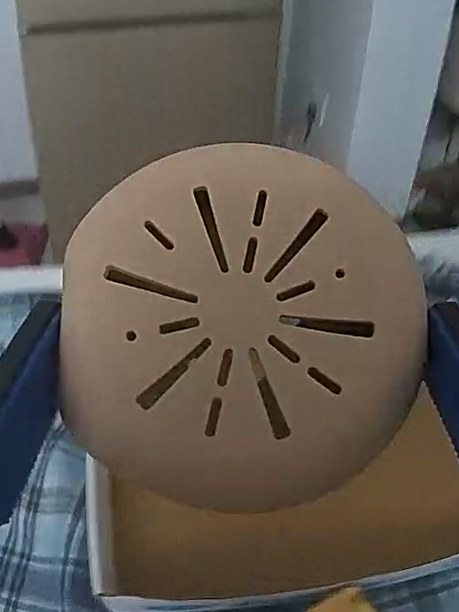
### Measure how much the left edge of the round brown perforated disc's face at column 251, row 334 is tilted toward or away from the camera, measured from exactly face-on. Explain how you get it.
Normal (right, down, forward): [0.01, -0.27, -0.96]
Result: toward the camera by 2°

